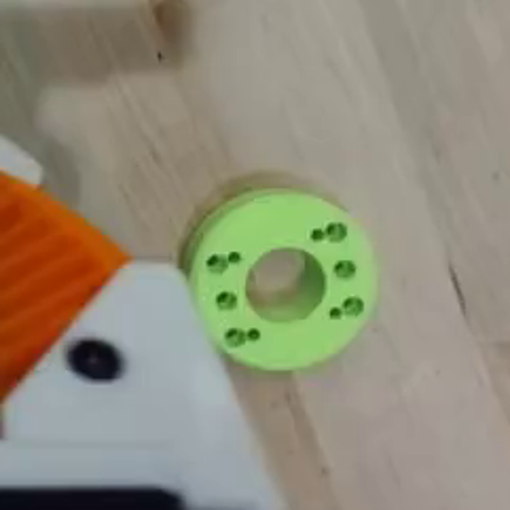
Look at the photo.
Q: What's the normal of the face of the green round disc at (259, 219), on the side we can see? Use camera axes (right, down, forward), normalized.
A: [0.36, 0.25, -0.90]
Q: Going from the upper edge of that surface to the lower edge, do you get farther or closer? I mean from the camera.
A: farther
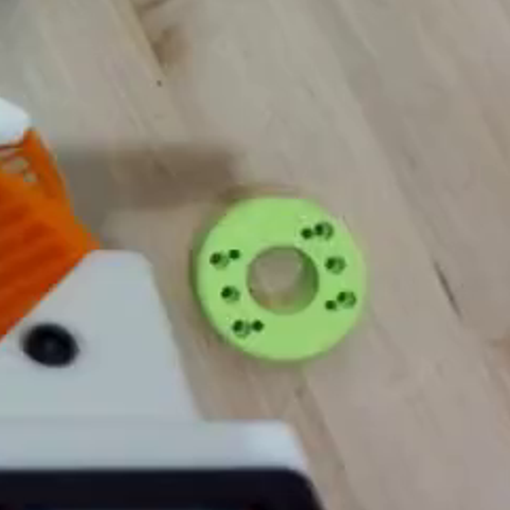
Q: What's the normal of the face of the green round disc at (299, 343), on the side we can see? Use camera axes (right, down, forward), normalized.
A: [0.30, 0.11, -0.95]
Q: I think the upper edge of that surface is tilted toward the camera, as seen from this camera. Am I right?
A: yes
